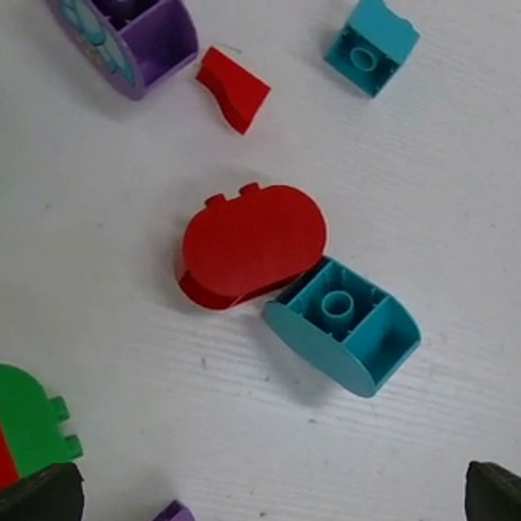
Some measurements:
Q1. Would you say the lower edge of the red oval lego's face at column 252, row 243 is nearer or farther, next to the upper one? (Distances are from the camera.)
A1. Nearer

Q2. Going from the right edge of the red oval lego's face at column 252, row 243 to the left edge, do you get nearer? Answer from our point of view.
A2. Yep

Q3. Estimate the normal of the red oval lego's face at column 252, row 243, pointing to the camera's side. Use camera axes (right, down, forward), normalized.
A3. x=0.24, y=-0.25, z=-0.94

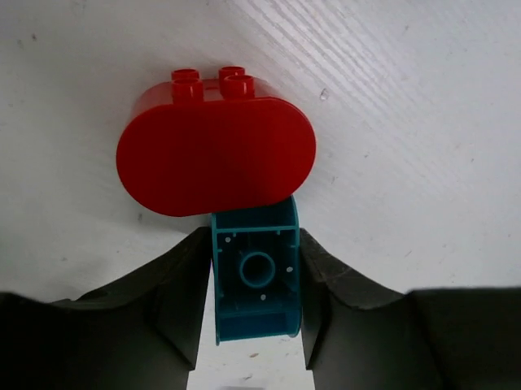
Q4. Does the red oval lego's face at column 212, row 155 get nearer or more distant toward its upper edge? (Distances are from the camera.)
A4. Nearer

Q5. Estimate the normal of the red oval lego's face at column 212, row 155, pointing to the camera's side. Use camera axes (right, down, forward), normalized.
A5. x=0.21, y=0.50, z=-0.84

